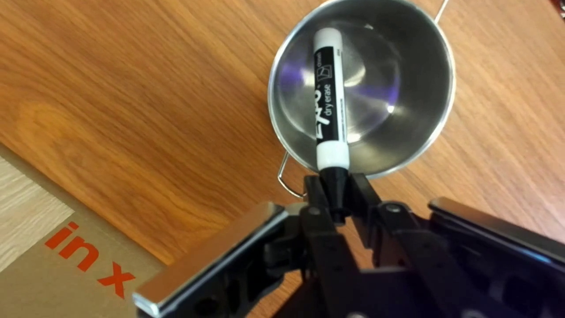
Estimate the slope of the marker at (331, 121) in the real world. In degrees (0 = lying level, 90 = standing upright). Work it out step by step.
Ends: upper (326, 27); lower (335, 208)
Axis, lower to upper (right, down, forward): x=0.00, y=-0.96, z=0.30
Up: x=0.02, y=0.28, z=-0.96
Result: 34°
